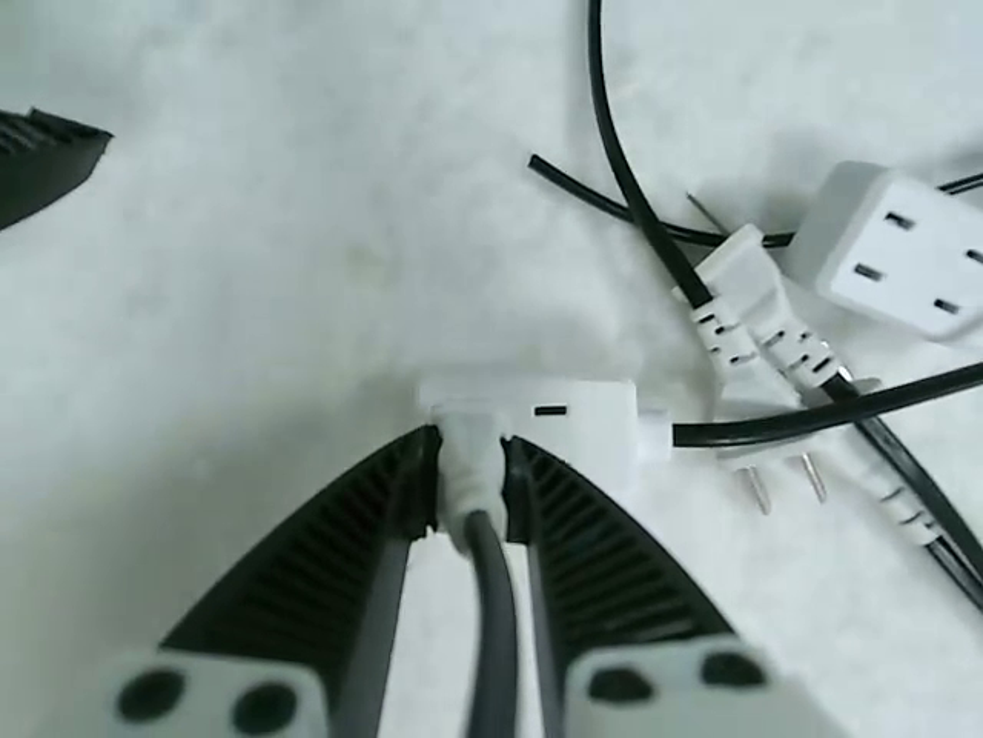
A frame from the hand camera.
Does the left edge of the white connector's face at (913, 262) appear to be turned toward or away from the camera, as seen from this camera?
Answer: Toward the camera.
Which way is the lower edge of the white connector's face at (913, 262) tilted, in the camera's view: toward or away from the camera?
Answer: Away from the camera.
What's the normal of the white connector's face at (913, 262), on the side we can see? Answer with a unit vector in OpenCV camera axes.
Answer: [0.09, 0.29, -0.95]
